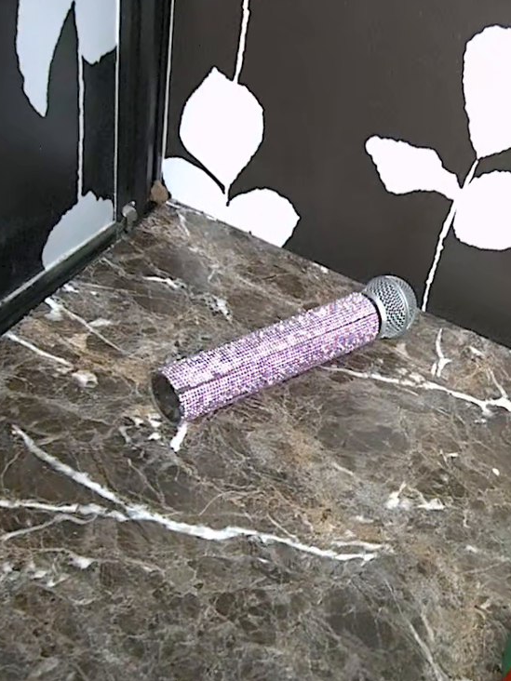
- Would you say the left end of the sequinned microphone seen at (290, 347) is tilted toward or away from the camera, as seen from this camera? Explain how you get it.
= Ends: left (158, 403); right (414, 294)
Axis, right to left (right, down, forward): x=-0.78, y=0.31, z=-0.54
Result: toward the camera
